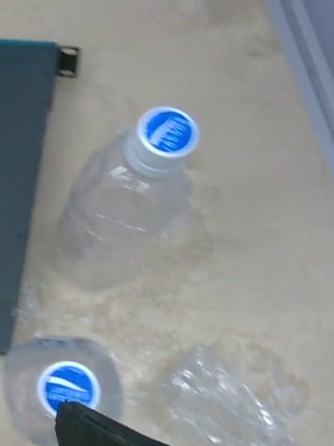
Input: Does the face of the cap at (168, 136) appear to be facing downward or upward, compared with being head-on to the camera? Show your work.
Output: Normal (right, down, forward): [0.27, -0.25, -0.93]
Result: upward
